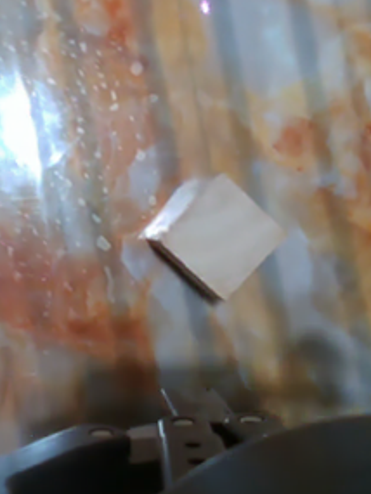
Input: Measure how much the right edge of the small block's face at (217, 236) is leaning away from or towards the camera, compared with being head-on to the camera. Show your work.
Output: Normal (right, down, forward): [0.17, 0.05, -0.98]
Result: Away from the camera by 12 degrees
